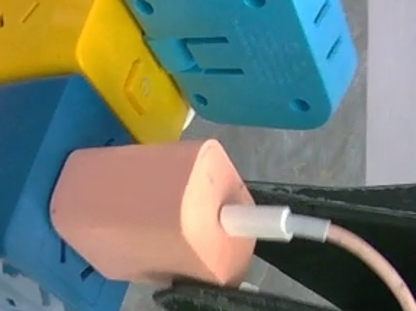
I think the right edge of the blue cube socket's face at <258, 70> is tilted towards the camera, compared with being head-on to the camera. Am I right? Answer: Yes.
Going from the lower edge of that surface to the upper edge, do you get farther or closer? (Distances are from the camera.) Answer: Closer.
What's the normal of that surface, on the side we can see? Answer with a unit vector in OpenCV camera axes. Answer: [-0.40, 0.76, -0.51]
